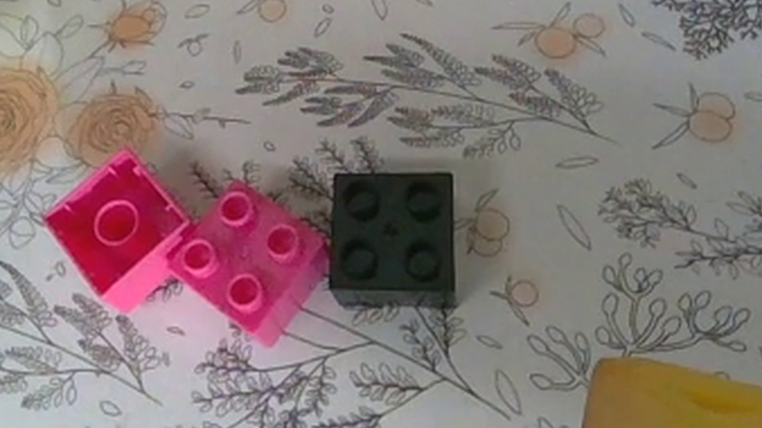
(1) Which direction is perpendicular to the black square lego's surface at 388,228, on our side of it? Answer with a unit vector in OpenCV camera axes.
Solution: [-0.01, -0.23, -0.97]
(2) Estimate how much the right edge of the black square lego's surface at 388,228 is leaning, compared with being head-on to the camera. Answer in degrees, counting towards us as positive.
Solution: 0
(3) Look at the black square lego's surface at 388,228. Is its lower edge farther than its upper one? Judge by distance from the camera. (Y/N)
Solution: N
